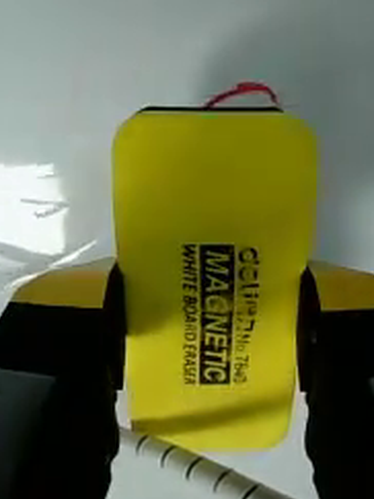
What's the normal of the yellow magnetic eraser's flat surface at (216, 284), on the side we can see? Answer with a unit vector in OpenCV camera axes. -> [-0.06, 0.34, -0.94]
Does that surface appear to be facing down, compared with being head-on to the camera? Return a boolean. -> true
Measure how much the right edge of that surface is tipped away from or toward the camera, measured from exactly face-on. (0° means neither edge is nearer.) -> 0 deg
